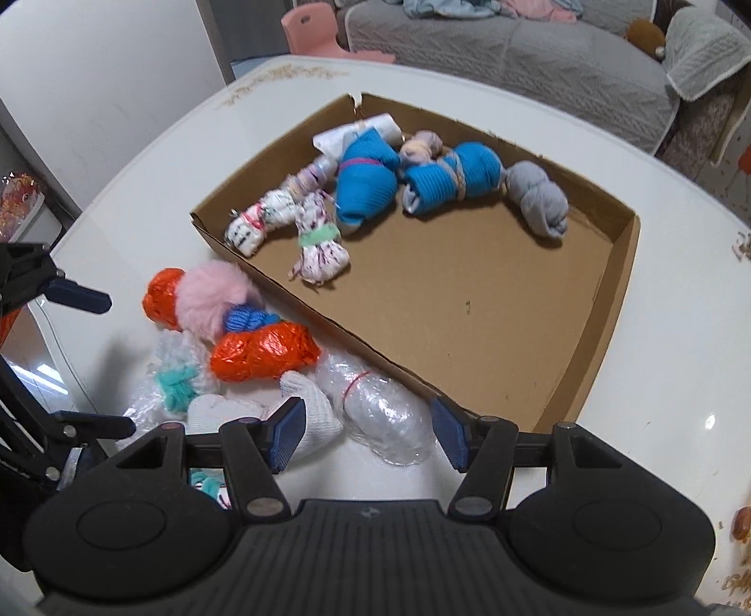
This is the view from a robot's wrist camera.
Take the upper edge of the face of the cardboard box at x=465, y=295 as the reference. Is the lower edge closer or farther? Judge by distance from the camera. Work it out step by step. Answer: Normal (right, down, forward): [-0.11, -0.45, -0.89]
Result: closer
